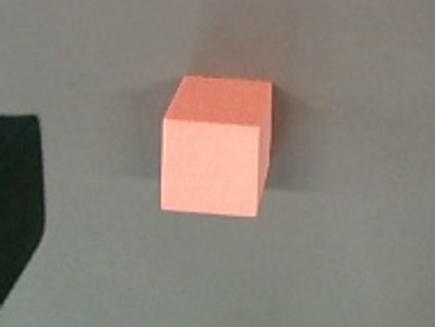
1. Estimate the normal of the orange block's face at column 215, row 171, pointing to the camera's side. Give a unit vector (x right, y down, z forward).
x=-0.16, y=0.51, z=-0.85
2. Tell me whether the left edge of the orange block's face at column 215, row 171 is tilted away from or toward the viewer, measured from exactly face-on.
away
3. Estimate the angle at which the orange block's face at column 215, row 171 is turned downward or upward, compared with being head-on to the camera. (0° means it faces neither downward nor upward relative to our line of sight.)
down by 32°
